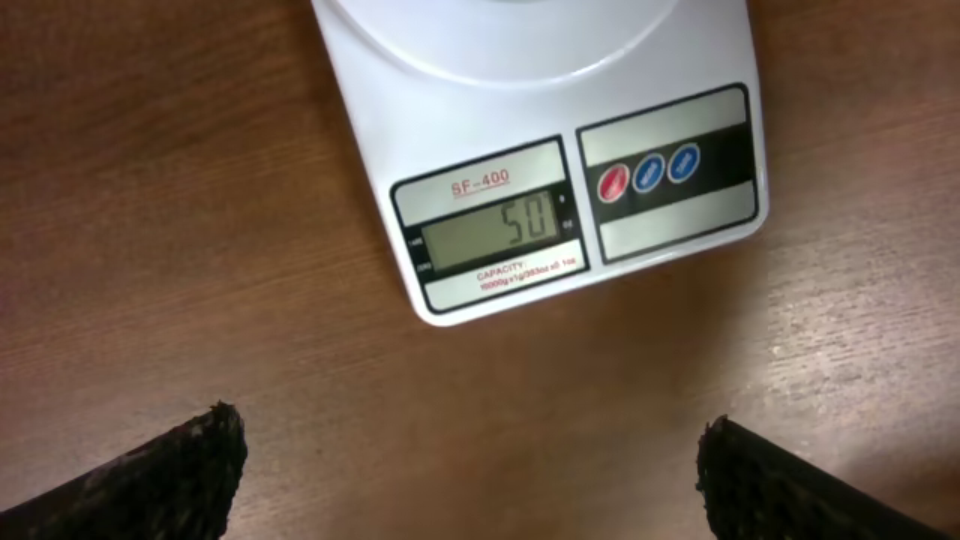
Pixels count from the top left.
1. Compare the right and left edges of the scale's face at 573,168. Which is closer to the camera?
The left edge
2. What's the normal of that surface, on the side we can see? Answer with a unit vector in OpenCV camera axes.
(0.08, 0.27, -0.96)
